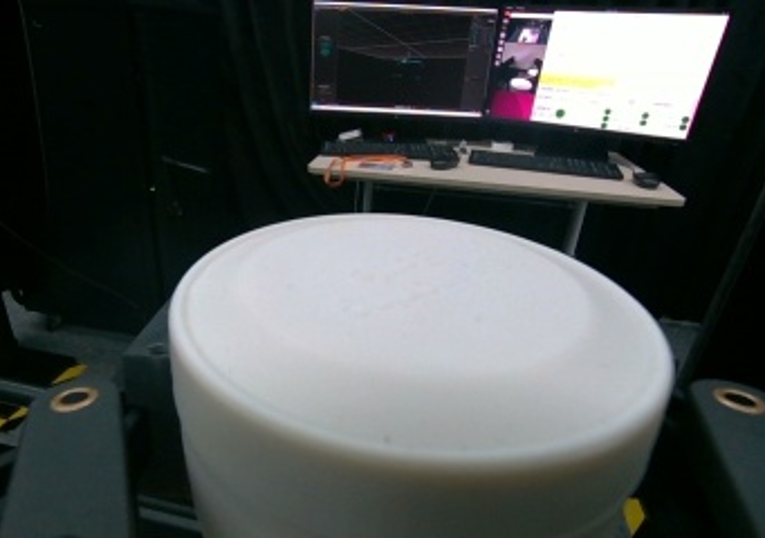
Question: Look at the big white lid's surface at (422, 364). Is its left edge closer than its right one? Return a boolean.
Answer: true

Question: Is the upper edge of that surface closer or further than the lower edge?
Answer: further

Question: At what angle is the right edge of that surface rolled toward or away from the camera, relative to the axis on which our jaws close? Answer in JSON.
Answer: {"direction": "away", "degrees": 1}

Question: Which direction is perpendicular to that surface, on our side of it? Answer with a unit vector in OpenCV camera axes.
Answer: [0.09, -0.85, -0.52]

